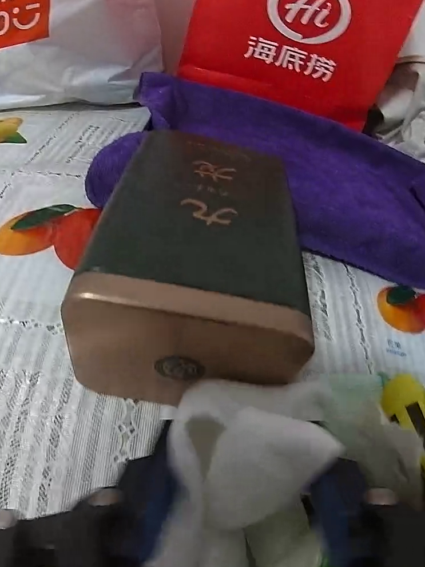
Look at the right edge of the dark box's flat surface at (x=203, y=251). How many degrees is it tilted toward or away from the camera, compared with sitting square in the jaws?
Away from the camera by 15°
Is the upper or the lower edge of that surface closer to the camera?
The lower edge
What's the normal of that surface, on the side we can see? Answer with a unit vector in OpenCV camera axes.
x=0.21, y=-0.65, z=-0.73
